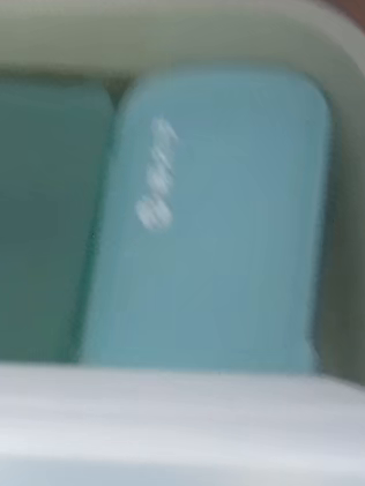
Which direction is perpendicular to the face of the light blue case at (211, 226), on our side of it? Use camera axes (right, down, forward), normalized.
(0.03, -0.45, -0.89)
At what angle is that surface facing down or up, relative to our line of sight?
up by 28°
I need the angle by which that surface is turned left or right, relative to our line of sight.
right by 4°
